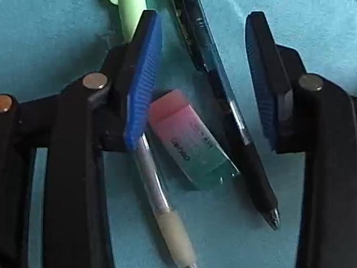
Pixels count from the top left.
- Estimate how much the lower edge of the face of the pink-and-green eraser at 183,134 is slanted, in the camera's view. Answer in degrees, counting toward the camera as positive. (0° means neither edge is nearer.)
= 0
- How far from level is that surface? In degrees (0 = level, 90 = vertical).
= 5 degrees
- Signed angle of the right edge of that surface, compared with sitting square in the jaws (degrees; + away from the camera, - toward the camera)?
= 4
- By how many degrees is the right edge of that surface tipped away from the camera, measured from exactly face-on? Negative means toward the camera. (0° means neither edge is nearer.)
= 1
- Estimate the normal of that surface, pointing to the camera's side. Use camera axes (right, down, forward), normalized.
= [0.01, 0.01, -1.00]
